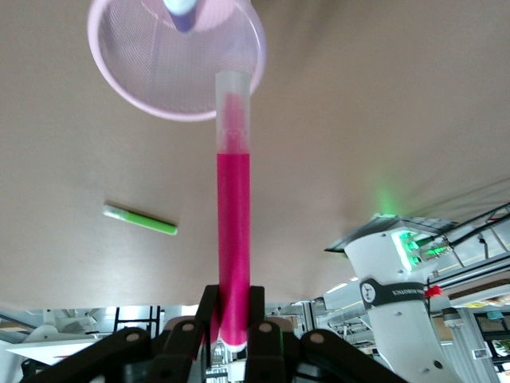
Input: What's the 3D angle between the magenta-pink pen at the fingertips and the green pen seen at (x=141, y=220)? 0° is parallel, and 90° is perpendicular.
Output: 65°
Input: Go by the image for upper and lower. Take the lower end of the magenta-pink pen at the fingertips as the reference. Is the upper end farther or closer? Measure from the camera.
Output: closer
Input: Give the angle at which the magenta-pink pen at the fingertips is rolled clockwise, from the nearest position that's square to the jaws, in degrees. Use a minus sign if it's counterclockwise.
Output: 1
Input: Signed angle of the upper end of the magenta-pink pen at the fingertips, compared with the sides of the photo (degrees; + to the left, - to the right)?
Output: 0
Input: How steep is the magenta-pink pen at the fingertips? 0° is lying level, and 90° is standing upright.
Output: 52°
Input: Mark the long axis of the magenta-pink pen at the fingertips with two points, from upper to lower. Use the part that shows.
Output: (x=233, y=71) and (x=235, y=351)
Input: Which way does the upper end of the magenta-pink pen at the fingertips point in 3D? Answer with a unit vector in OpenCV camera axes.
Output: x=0.00, y=-0.99, z=-0.13
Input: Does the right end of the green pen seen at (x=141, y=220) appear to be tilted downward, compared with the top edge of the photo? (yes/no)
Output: yes
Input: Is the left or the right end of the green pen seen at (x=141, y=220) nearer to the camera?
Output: the left end
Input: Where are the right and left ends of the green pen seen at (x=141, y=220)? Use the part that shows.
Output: (x=177, y=231) and (x=103, y=208)
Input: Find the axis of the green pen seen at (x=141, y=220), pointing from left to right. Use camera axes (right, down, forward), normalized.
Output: x=0.70, y=0.34, z=0.63
